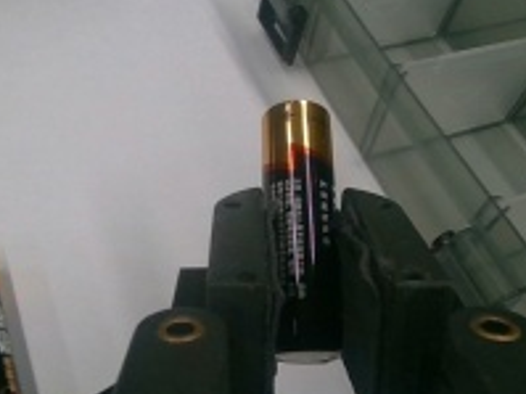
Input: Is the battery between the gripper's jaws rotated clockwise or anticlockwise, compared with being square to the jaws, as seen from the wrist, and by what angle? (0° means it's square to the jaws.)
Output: Anticlockwise by 4 degrees.
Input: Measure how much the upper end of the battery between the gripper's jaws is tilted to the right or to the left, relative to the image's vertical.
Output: To the left by 5 degrees.
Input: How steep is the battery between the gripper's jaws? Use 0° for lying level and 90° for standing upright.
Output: 15 degrees.
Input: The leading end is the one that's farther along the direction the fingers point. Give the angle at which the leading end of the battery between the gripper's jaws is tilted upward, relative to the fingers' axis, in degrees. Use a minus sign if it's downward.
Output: 55
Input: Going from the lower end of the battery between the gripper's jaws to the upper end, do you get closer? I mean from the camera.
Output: No.
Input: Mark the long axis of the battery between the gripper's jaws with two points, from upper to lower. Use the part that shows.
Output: column 292, row 101 and column 313, row 361
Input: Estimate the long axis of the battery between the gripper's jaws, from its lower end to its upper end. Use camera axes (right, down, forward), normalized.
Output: [-0.06, -0.95, 0.31]
